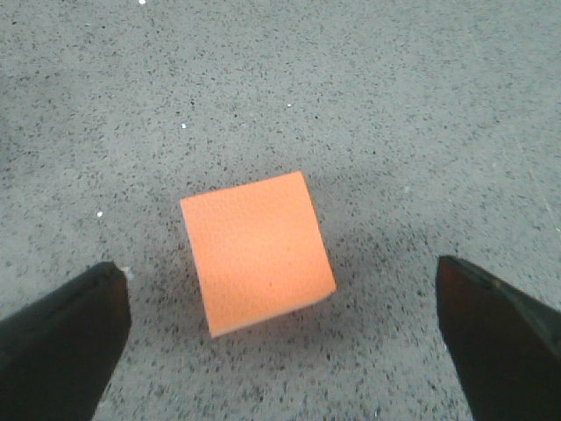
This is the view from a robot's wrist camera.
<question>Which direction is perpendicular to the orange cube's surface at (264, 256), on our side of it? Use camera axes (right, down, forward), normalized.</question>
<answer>[0.14, -0.31, -0.94]</answer>
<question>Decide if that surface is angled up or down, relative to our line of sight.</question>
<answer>Up.</answer>
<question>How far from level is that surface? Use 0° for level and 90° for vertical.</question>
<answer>0 deg.</answer>
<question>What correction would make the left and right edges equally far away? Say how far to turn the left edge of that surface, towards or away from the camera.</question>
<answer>Turn it away from the camera by 6 deg.</answer>
